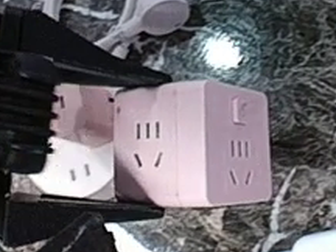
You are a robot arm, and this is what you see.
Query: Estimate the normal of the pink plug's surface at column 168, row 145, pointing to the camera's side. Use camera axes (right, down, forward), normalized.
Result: [-0.60, -0.06, -0.80]
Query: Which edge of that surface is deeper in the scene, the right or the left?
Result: the left edge
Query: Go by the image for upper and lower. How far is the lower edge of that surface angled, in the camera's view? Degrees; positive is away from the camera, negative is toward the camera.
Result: -2
